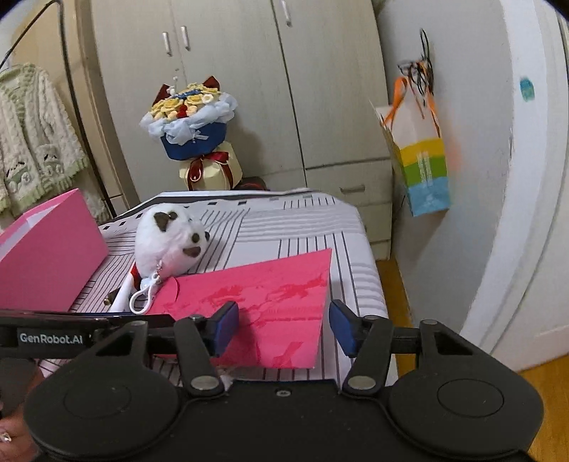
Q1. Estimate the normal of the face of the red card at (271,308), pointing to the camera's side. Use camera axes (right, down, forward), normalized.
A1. x=-0.42, y=-0.75, z=-0.51

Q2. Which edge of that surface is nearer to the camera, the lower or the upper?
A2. lower

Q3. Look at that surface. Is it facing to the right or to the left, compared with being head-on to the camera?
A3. left

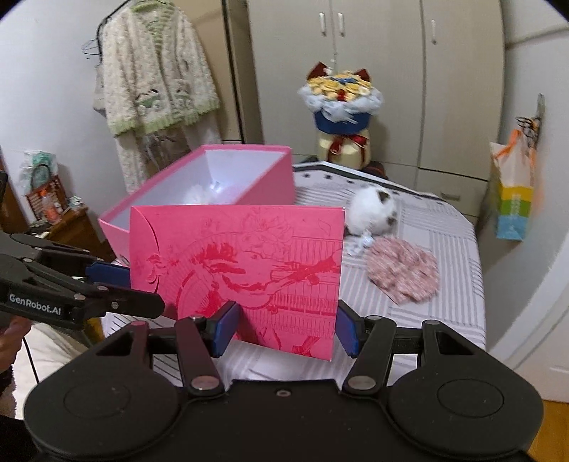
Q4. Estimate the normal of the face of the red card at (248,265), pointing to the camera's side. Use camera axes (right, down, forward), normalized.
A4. x=-0.35, y=0.01, z=-0.94

